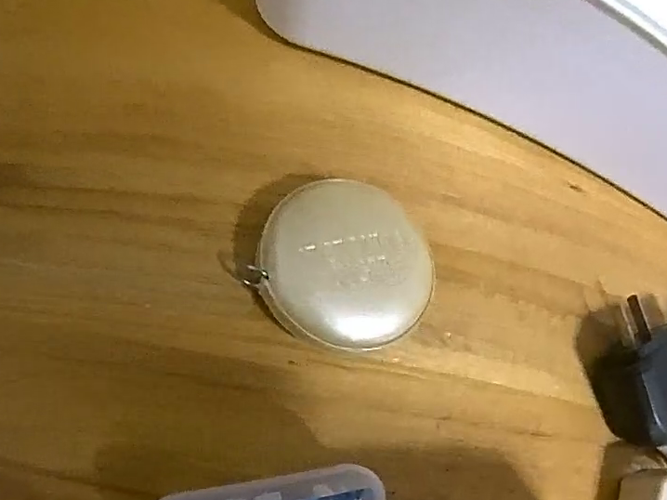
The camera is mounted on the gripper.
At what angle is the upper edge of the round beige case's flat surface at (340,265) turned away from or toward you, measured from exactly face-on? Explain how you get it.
Normal (right, down, forward): (0.28, -0.31, -0.91)
Result: 17° away
